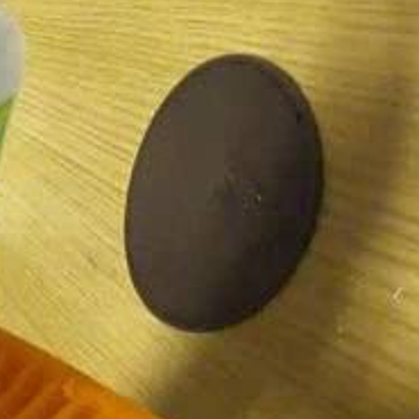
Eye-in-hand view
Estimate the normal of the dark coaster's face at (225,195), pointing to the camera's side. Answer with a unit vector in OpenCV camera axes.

(-0.69, -0.05, -0.72)

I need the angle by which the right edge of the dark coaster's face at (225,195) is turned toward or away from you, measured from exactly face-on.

43 deg toward

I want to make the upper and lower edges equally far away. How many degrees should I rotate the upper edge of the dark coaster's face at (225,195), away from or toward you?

turn it 5 deg toward me

